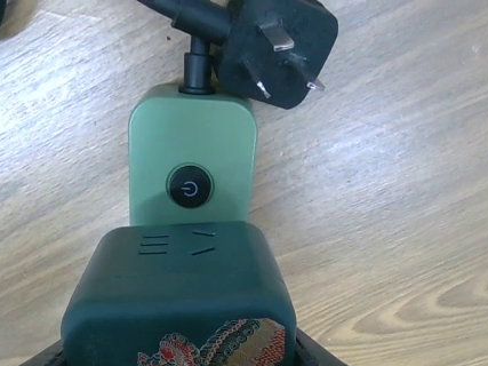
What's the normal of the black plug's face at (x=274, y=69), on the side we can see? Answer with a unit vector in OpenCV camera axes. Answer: x=0.24, y=0.49, z=-0.84
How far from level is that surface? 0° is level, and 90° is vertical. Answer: 17°
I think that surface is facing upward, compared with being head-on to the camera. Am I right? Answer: no
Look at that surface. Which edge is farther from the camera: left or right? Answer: the right edge
